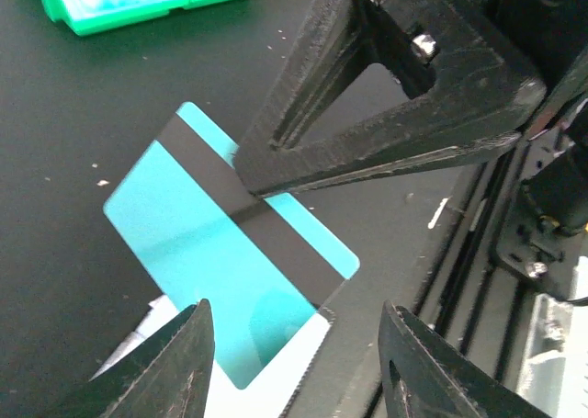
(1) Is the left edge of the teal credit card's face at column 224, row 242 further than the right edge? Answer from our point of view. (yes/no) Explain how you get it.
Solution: Normal (right, down, forward): [-0.32, -0.19, -0.93]
Result: Yes.
